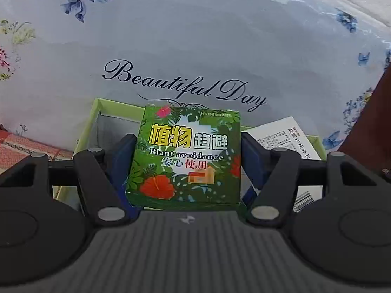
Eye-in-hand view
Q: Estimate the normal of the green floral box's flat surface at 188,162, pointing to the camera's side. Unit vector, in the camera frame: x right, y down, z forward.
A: [0.05, -0.39, -0.92]
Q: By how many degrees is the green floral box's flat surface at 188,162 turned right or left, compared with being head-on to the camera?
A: Right by 2°
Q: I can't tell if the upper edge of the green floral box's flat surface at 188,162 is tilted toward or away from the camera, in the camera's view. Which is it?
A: Away
